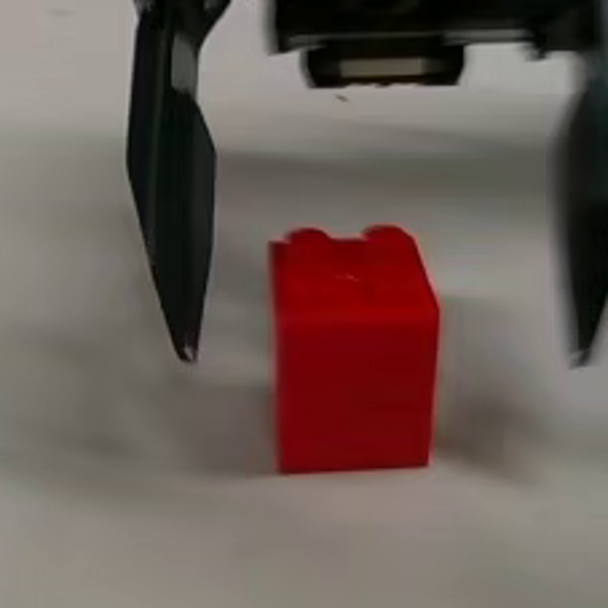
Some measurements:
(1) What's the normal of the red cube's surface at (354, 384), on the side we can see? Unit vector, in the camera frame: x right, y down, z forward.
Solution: (0.07, 0.52, -0.85)
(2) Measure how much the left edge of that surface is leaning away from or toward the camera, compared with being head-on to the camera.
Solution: 8° toward
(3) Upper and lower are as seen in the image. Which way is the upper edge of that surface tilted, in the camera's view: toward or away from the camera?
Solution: toward
